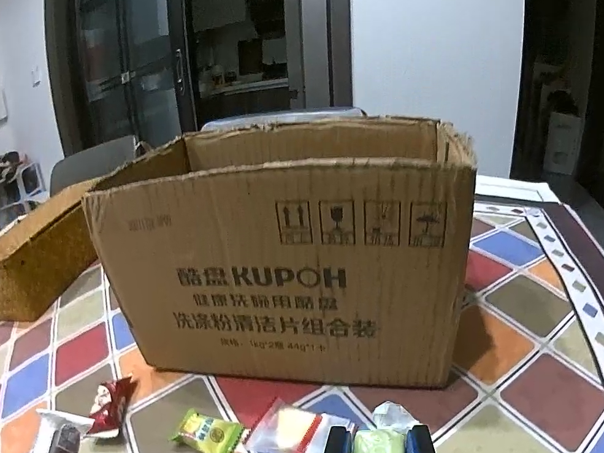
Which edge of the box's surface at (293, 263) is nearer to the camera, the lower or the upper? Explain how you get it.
Normal (right, down, forward): [-0.24, 0.44, -0.86]
Result: upper
